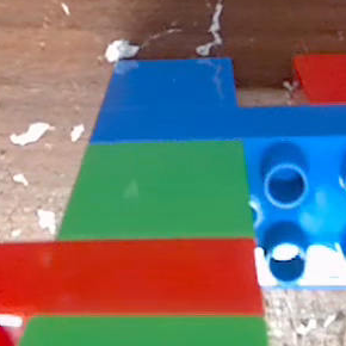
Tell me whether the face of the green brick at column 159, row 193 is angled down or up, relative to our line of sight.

up

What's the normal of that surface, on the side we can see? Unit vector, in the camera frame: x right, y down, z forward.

[-0.04, -0.93, -0.37]

